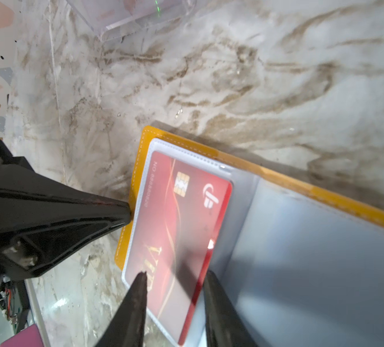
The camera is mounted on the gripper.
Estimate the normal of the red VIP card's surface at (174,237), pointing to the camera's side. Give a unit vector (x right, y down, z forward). x=-0.62, y=-0.02, z=-0.79
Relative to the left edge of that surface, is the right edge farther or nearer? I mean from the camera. nearer
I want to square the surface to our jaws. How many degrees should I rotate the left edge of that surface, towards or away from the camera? turn it towards the camera by 44°
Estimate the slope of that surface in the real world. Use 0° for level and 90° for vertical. 4°
